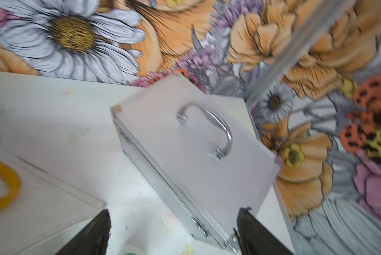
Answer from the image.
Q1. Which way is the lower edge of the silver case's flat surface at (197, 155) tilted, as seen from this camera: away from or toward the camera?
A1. Toward

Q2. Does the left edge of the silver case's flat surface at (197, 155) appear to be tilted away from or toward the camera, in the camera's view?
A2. Toward

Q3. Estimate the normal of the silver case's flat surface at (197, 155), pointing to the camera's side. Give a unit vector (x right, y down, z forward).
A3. (0.25, -0.50, -0.83)

